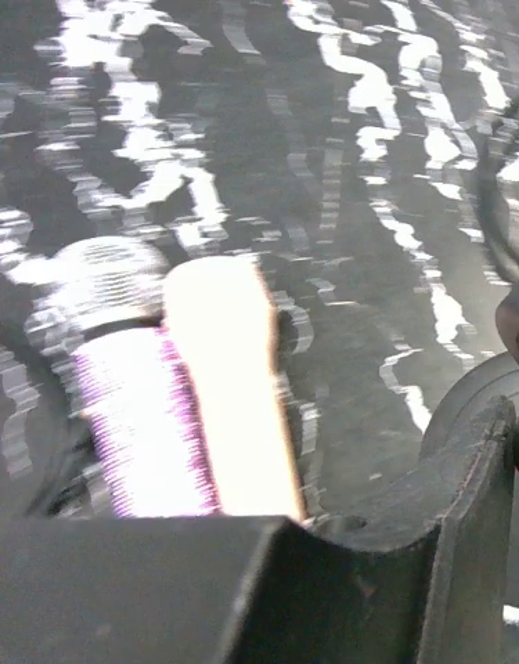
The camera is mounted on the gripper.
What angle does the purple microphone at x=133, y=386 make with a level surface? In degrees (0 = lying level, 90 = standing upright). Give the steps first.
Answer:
Ends: lower x=171, y=528; upper x=93, y=238
Axis, upper to lower (right, down, forward): [0.25, 0.92, -0.29]
Up: [-0.42, -0.24, -0.88]
Result: 4°.
